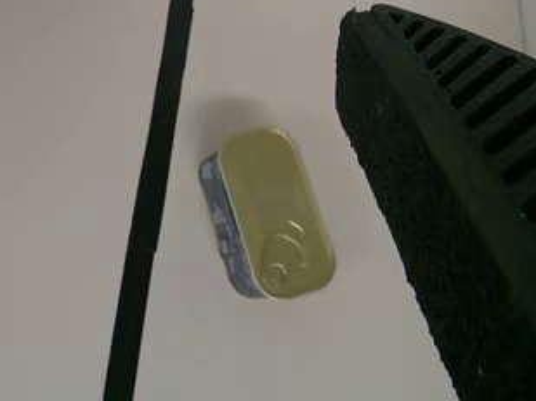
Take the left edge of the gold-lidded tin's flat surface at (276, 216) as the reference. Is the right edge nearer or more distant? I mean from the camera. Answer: More distant
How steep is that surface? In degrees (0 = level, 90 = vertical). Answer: 4°
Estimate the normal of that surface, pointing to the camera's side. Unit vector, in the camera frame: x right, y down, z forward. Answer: (0.36, -0.15, -0.92)
